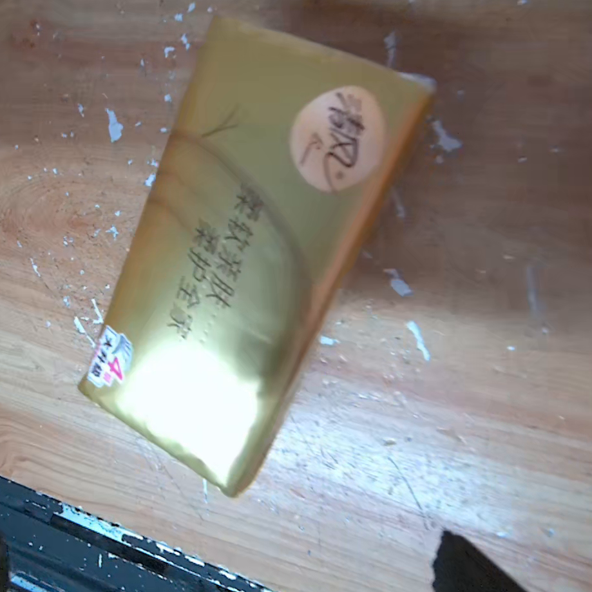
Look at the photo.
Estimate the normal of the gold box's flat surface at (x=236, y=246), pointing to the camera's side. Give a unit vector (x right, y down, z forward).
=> (-0.17, 0.03, -0.99)
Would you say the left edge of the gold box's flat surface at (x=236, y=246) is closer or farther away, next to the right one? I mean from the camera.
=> Farther away
